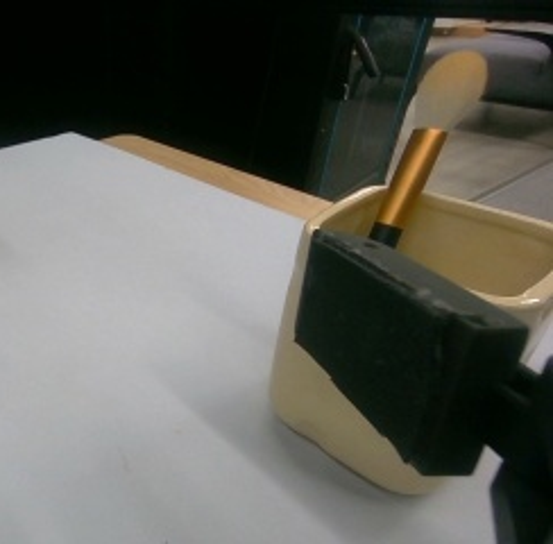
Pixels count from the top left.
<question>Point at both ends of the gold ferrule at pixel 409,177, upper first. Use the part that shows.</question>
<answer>433,128 and 387,224</answer>
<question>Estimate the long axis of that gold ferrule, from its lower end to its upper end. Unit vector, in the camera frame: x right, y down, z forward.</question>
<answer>x=0.37, y=-0.92, z=-0.08</answer>
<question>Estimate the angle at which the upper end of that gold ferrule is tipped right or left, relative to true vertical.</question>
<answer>right by 7 deg</answer>
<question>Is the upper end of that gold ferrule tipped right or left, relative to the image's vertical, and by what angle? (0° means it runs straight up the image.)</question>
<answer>right by 25 deg</answer>
